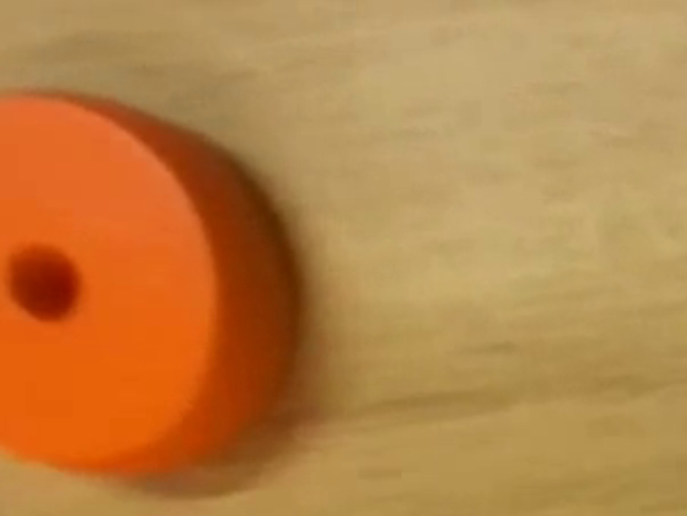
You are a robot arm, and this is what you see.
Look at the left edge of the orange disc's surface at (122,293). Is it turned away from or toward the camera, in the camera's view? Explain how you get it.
Normal (right, down, forward): (-0.58, -0.07, -0.81)
Result: away from the camera

